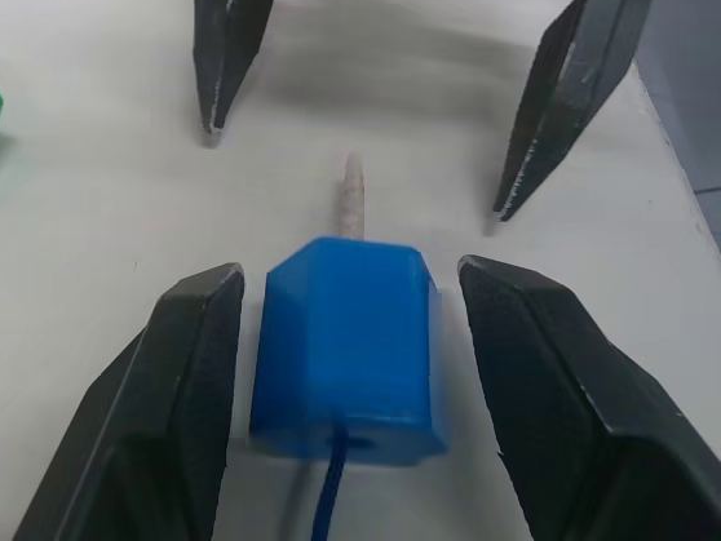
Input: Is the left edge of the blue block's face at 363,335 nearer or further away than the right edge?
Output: Nearer.
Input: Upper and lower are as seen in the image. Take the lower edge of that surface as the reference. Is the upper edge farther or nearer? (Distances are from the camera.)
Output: Farther.
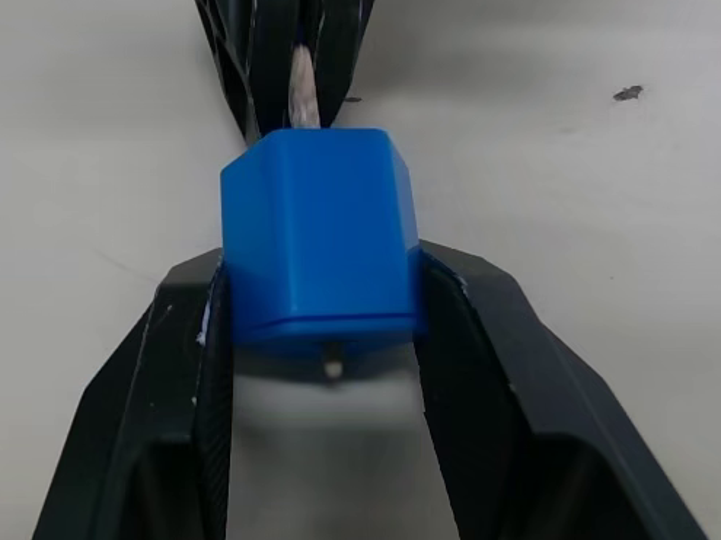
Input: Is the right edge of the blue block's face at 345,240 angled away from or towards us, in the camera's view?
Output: Away.
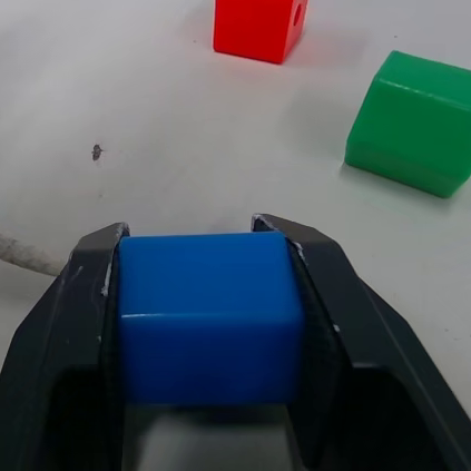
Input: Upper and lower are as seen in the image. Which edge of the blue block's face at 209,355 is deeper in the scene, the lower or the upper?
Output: Lower.
